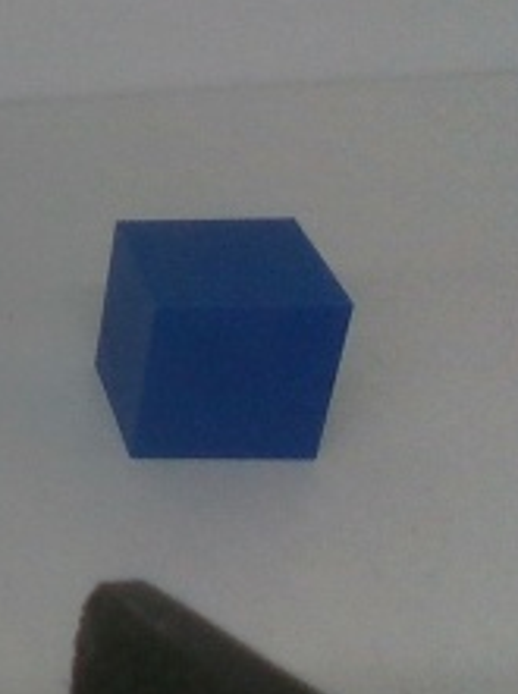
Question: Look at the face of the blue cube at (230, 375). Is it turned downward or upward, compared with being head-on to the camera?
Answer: Down.

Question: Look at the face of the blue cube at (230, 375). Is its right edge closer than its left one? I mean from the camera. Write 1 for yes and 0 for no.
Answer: 0

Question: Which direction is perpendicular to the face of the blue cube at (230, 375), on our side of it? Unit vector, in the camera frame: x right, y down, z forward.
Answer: [0.23, 0.54, -0.81]

